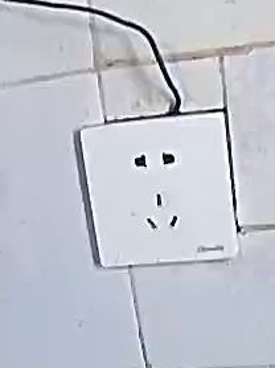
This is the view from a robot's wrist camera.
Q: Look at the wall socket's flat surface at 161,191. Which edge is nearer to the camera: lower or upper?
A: upper
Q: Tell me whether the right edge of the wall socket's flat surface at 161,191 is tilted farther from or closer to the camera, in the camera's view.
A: closer
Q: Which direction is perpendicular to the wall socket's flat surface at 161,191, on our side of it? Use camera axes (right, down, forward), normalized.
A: x=-0.28, y=0.25, z=-0.93
